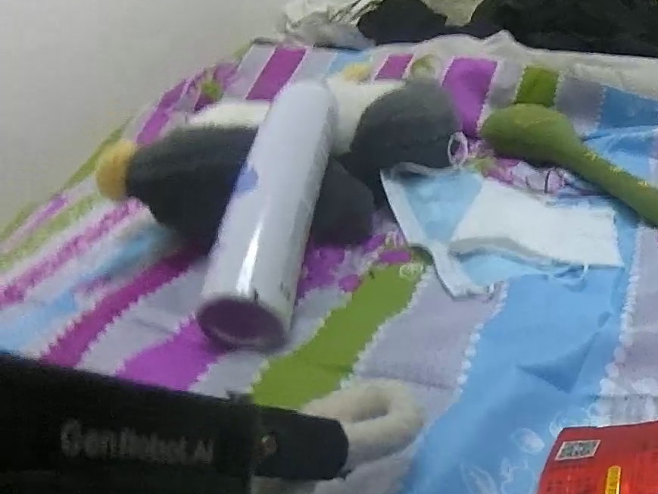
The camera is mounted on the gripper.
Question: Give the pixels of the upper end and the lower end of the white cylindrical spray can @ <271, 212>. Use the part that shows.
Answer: <316, 81> and <240, 347>

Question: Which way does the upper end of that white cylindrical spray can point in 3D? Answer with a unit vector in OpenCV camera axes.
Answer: [0.12, -0.77, 0.63]

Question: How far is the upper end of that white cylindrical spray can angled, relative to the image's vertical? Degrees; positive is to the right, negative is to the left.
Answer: 16

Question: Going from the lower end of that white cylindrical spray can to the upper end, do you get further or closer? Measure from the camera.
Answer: further

